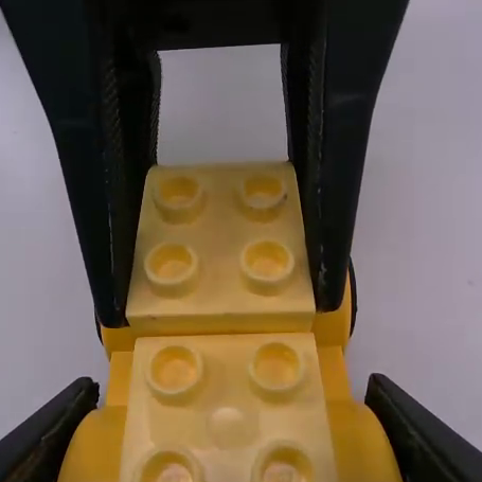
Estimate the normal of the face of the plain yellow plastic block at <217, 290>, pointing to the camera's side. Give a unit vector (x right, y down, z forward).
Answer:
x=-0.01, y=-0.60, z=-0.80
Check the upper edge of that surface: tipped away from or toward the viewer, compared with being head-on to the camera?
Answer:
Away from the viewer
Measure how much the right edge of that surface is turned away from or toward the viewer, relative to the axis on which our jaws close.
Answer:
1 deg toward the viewer
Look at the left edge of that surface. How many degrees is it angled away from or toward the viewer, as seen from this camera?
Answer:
4 deg away from the viewer
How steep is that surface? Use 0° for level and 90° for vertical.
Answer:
3 deg
